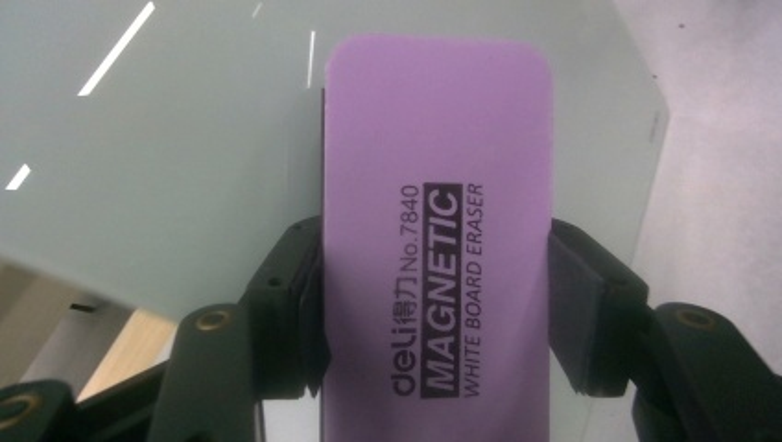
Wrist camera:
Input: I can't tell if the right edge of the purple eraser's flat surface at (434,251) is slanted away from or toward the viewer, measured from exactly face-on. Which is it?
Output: Away from the viewer.
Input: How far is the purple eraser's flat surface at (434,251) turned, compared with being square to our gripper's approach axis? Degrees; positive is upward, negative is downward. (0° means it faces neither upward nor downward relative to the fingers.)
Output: 20
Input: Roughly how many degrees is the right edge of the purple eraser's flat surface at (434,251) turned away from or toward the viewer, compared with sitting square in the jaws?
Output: 4 degrees away from the viewer.
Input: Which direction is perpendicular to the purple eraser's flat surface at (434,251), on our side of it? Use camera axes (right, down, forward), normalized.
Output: x=0.07, y=-0.04, z=-1.00
